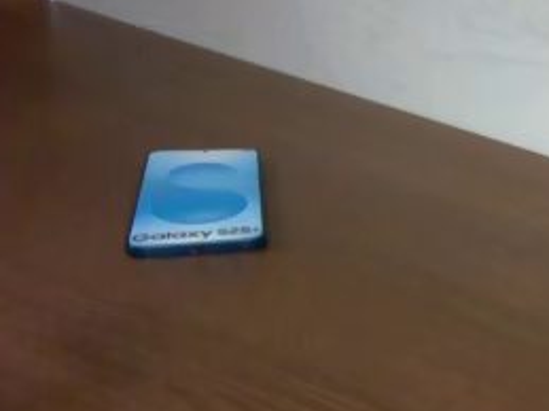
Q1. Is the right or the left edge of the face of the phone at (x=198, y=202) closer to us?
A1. the right edge

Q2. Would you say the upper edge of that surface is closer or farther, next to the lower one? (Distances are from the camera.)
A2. farther

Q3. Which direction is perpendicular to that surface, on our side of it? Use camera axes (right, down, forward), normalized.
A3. x=-0.08, y=-0.90, z=-0.43

